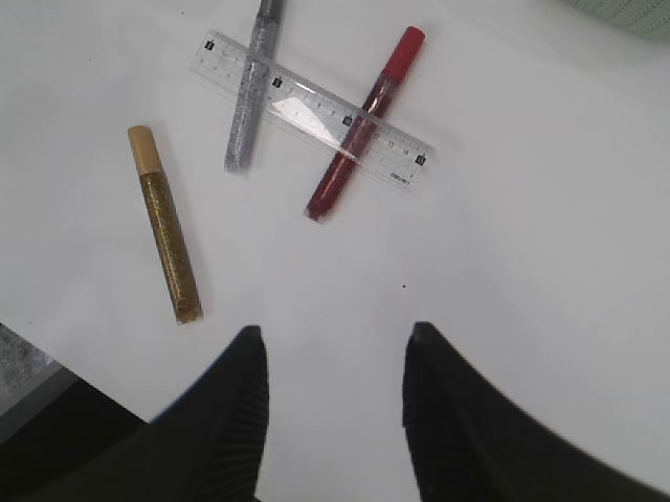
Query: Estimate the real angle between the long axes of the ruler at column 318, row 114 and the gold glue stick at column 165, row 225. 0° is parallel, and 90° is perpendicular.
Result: 42°
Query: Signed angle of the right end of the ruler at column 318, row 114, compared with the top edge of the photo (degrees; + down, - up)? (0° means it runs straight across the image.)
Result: 30
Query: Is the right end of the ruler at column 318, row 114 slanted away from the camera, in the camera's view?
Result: no
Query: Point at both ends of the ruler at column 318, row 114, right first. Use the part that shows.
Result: column 428, row 178 and column 199, row 44
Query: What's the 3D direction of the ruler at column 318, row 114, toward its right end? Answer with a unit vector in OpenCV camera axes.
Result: (0.84, 0.53, -0.12)
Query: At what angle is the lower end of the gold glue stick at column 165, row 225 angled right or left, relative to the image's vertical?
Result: 15° right
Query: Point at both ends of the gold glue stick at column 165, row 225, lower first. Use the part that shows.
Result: column 191, row 321 and column 137, row 126
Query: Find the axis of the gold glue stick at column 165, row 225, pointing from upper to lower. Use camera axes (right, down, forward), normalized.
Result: (0.28, 0.96, -0.04)
